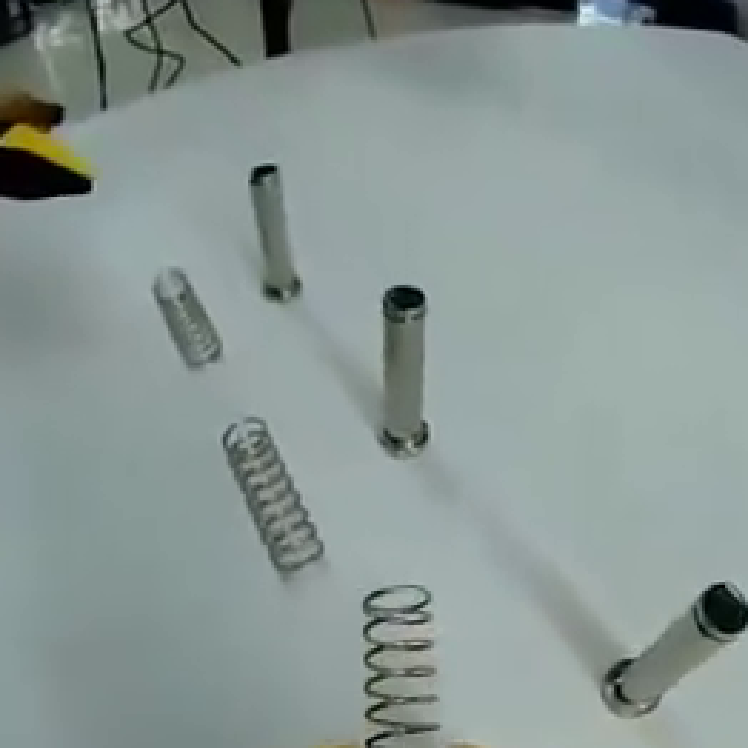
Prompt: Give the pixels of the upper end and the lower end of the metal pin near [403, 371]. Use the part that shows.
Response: [403, 286] and [403, 455]

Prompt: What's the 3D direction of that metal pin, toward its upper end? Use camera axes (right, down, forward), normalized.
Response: (-0.04, -0.70, -0.72)

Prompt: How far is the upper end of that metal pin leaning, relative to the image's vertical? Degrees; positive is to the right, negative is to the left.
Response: 0

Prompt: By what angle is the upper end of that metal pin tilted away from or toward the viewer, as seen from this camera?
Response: 47 degrees toward.

